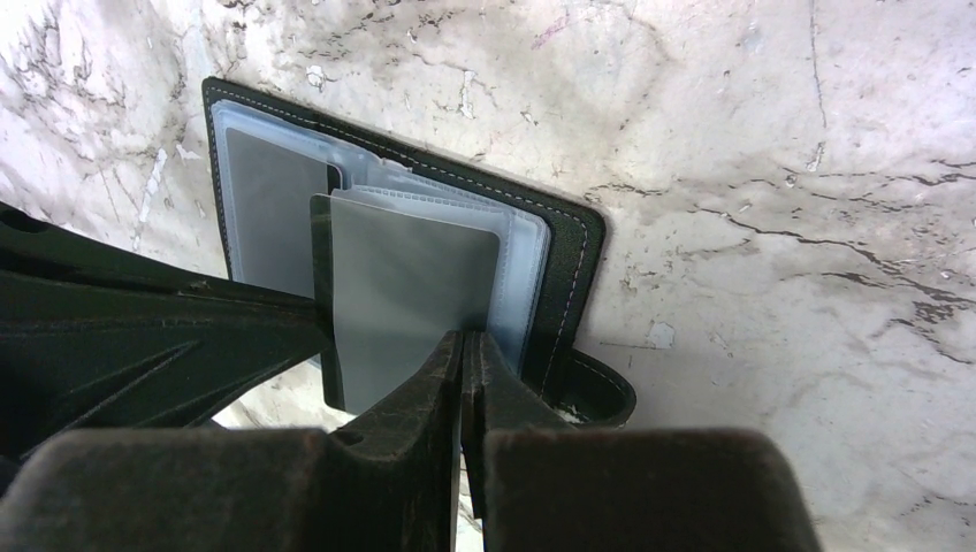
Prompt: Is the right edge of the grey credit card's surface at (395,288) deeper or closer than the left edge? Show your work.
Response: Normal (right, down, forward): (-0.22, 0.33, -0.92)
Result: closer

